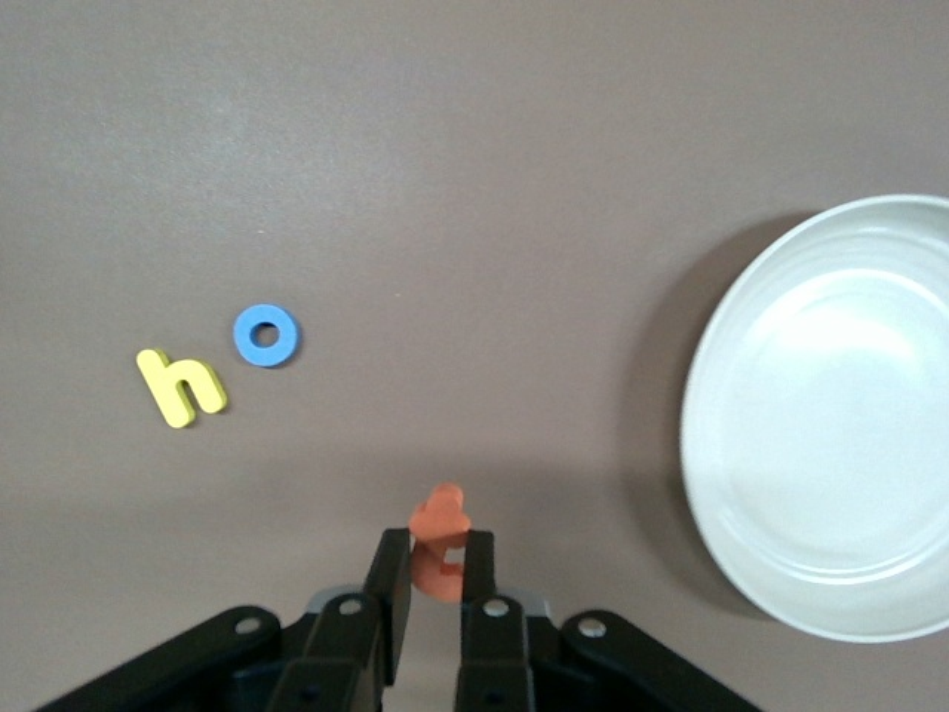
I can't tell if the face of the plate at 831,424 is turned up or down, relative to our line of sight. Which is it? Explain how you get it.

Normal (right, down, forward): x=0.12, y=0.07, z=-0.99
Result: down

